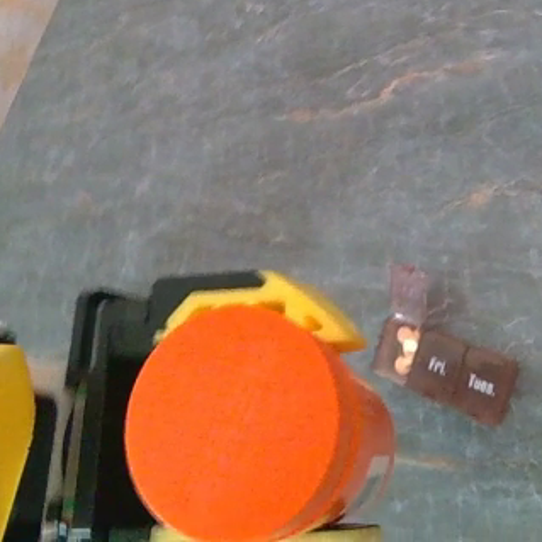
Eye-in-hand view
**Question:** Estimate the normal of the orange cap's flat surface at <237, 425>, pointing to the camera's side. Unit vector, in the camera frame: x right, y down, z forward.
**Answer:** [-0.16, -0.29, -0.94]

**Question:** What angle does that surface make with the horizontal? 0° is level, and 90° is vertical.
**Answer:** 23 degrees

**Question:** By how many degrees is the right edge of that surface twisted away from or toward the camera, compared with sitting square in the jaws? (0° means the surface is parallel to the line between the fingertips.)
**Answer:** toward the camera by 5 degrees

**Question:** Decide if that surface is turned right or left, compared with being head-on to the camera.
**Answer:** left

